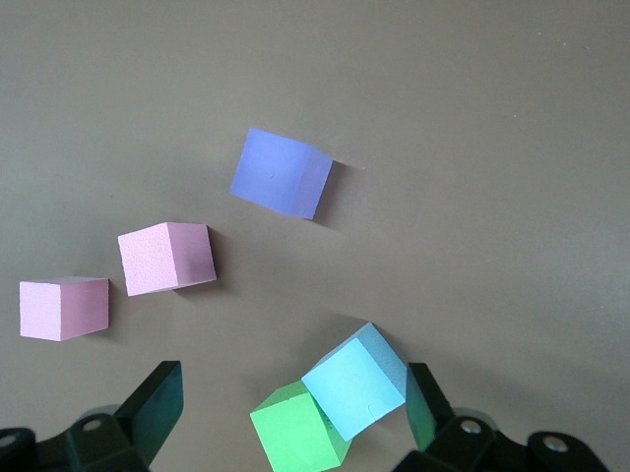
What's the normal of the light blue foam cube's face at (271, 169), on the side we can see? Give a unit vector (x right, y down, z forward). [-0.31, -0.01, -0.95]
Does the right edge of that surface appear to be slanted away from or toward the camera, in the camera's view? toward
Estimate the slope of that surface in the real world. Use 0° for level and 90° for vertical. 1°
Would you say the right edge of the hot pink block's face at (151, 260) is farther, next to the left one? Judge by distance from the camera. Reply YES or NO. NO
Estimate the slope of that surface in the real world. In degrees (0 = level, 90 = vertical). 0°
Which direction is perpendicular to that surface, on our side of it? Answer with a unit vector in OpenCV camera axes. [-0.33, -0.01, -0.94]
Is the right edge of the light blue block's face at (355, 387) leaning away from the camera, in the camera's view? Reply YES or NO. NO
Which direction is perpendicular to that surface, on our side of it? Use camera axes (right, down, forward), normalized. [-0.32, -0.01, -0.95]
